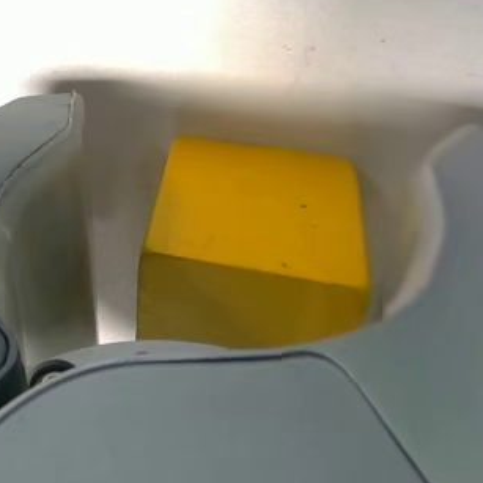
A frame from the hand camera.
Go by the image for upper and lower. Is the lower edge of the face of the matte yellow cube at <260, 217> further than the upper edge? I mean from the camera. no
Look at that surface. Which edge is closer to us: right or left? the left edge
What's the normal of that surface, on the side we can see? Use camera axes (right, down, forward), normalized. [0.18, -0.72, -0.67]
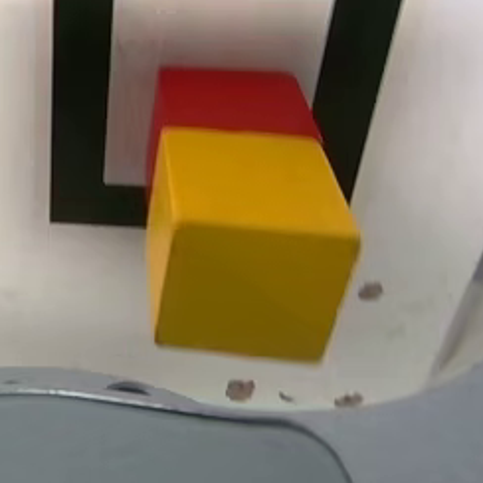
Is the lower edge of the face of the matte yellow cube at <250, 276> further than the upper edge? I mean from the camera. yes
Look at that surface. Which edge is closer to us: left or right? the left edge
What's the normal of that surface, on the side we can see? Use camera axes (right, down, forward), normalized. [0.14, 0.59, -0.80]
